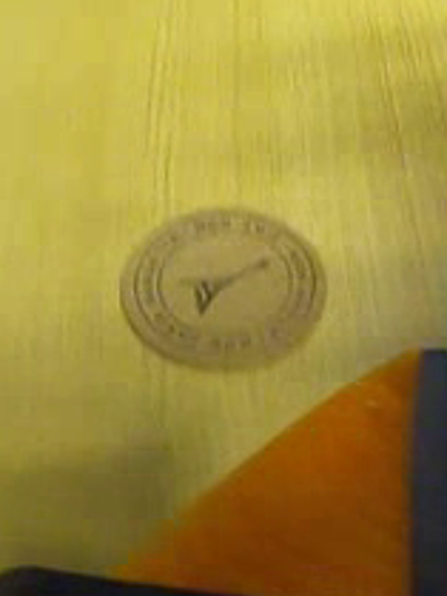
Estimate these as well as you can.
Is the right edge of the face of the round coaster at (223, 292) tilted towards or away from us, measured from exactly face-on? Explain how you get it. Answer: Normal (right, down, forward): (-0.15, -0.48, -0.86)
Result: towards
